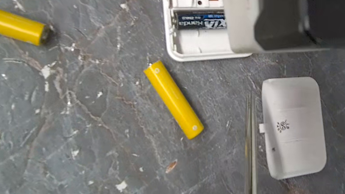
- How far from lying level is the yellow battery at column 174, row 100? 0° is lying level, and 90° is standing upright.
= 0°
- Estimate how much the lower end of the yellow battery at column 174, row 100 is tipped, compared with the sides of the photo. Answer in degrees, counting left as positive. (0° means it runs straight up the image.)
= -32
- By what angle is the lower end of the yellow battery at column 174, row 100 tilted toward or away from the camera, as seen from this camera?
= away from the camera by 2°
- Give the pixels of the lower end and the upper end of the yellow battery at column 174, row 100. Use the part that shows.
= column 197, row 135 and column 152, row 63
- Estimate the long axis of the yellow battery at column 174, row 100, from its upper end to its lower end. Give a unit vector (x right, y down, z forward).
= [0.55, 0.84, 0.02]
